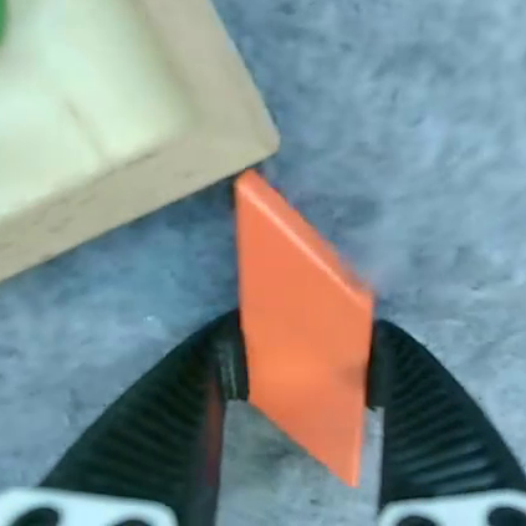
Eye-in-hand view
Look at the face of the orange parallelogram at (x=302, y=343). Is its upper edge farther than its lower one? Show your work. Normal (right, down, forward): (-0.25, 0.47, -0.85)
Result: No
